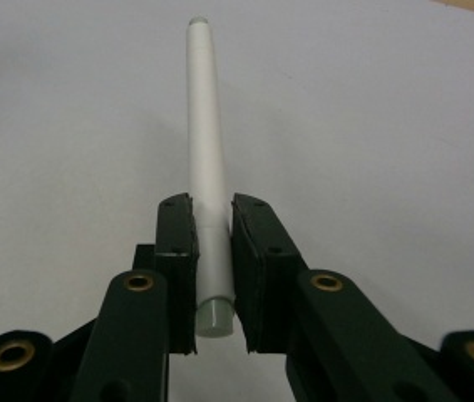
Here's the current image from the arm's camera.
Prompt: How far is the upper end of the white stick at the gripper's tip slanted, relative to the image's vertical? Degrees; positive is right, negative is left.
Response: -3

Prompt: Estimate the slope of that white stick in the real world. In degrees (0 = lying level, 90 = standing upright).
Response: 7 deg.

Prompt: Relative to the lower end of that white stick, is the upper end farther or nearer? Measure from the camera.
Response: Farther.

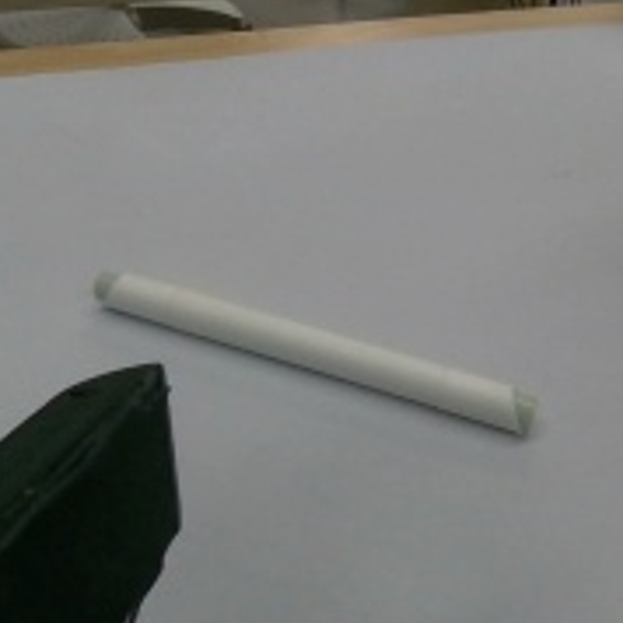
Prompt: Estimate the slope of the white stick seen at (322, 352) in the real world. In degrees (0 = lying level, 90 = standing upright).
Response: 0 deg.

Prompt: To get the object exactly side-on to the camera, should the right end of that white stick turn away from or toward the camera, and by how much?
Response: Turn it 21 deg away from the camera.

